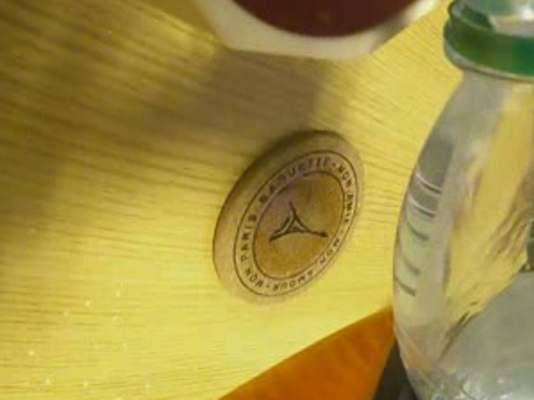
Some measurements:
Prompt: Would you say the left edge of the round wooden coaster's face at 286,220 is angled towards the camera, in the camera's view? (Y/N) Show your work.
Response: Normal (right, down, forward): [0.68, 0.40, -0.61]
Result: Y

